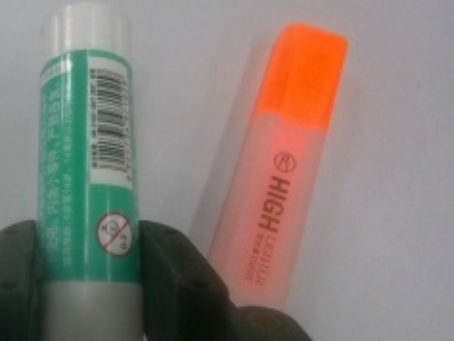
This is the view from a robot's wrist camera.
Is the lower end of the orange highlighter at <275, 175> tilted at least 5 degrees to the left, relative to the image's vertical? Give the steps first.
Ends: lower <240, 306>; upper <315, 25>
Result: Yep
